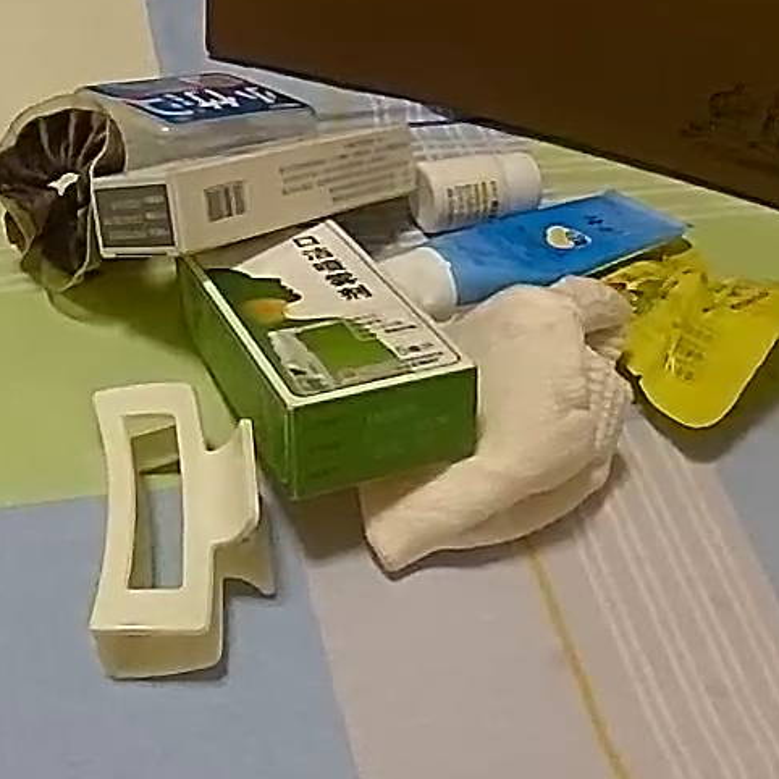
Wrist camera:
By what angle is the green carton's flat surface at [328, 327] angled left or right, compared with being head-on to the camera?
3° left

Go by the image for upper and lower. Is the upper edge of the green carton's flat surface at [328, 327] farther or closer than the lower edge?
farther

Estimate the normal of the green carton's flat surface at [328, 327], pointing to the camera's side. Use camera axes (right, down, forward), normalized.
[0.00, -0.85, -0.53]

